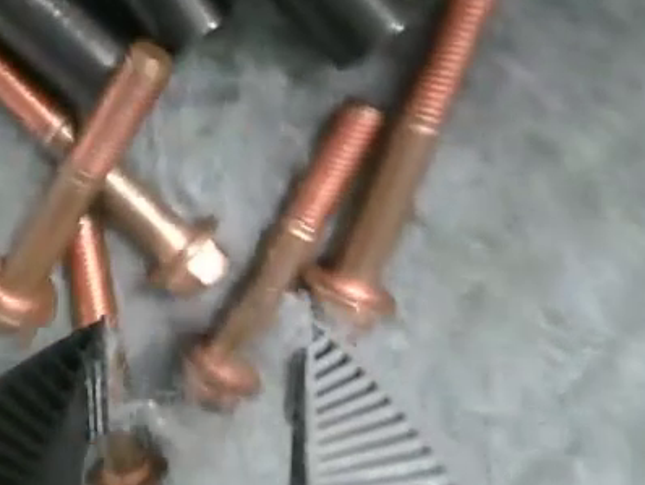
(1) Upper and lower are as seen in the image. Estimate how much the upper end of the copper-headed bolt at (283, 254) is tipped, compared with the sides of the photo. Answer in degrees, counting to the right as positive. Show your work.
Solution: Ends: upper (369, 106); lower (198, 401)
Result: 30
